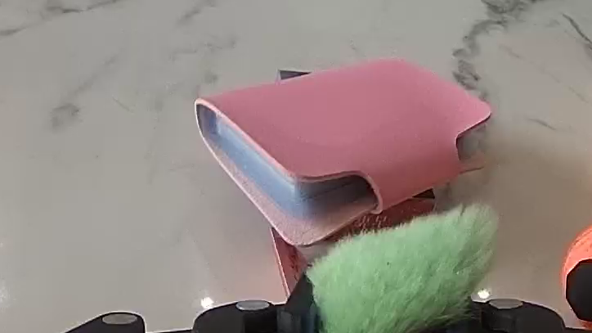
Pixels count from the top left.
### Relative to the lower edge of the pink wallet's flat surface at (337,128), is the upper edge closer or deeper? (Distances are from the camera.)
deeper

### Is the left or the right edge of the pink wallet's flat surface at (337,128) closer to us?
left

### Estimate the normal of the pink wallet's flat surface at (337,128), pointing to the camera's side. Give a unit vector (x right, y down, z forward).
(0.11, -0.81, -0.58)

